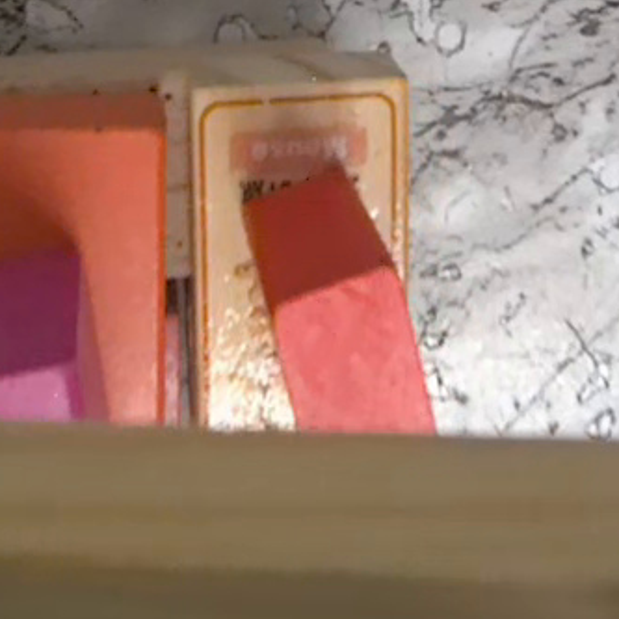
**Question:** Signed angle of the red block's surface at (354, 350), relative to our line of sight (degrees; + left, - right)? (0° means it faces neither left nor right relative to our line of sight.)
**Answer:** -8

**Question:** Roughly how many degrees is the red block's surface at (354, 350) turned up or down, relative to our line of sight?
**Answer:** down by 24°

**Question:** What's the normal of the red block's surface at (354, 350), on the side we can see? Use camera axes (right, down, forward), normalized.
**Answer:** [0.09, 0.38, -0.92]

